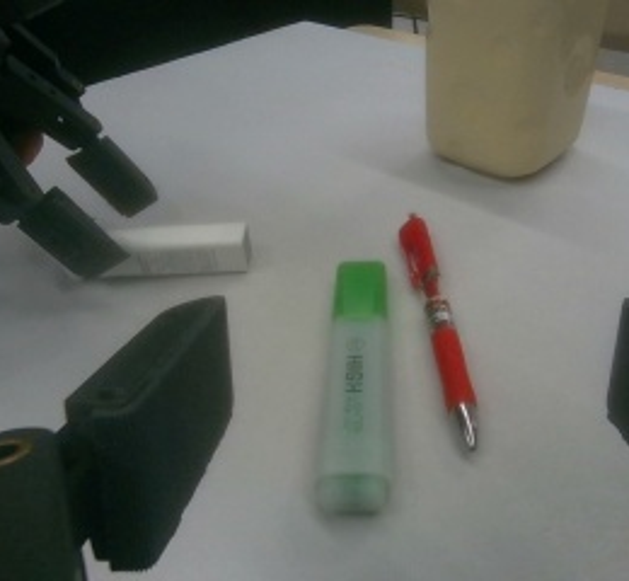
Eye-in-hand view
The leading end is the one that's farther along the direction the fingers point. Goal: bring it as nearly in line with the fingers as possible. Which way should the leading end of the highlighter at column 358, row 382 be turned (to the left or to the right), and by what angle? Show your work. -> Ends: upper column 362, row 261; lower column 353, row 512
Axis, lower to upper (right, down, forward): x=0.09, y=-0.64, z=0.77
Fingers: x=0.10, y=-0.31, z=0.95
Result: turn it 1 degree left
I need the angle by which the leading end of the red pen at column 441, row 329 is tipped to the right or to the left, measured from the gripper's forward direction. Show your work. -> Ends: upper column 408, row 215; lower column 476, row 448
Axis, lower to upper (right, down, forward): x=-0.02, y=-0.63, z=0.78
Fingers: x=0.10, y=-0.31, z=0.95
Result: 6 degrees left
